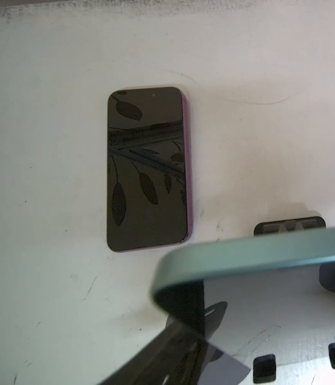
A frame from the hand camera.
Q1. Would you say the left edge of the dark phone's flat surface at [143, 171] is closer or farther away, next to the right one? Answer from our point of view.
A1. Farther away.

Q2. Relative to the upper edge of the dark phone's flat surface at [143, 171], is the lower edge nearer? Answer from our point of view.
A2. Yes.

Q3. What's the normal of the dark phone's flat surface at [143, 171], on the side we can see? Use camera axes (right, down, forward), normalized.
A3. (-0.48, -0.16, -0.86)

